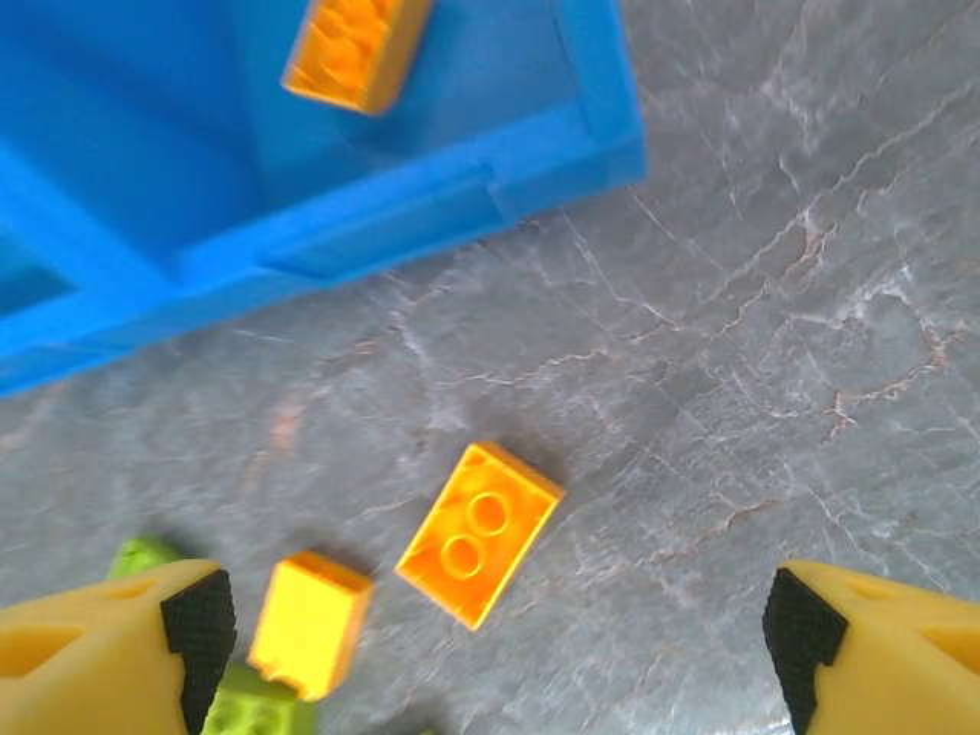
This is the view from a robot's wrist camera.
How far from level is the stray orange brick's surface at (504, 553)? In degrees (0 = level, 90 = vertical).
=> 4 degrees.
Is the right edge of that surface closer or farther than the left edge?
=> Closer.
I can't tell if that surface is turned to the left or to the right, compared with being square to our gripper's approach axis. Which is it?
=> Left.
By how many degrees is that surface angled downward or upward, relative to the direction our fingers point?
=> 33 degrees up.
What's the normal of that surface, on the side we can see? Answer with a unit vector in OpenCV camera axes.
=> (-0.29, -0.11, -0.95)
